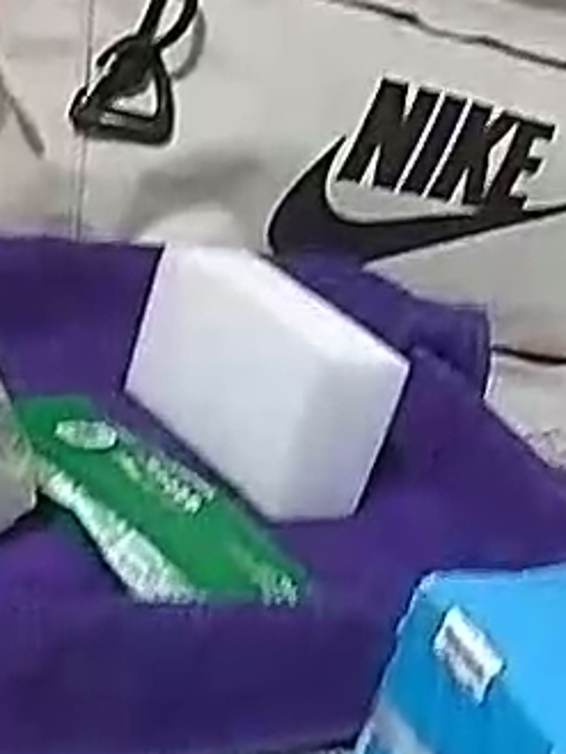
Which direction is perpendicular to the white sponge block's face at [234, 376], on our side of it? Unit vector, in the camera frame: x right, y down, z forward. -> x=-0.75, y=-0.03, z=-0.67
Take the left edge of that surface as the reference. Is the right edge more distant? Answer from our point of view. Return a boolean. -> False
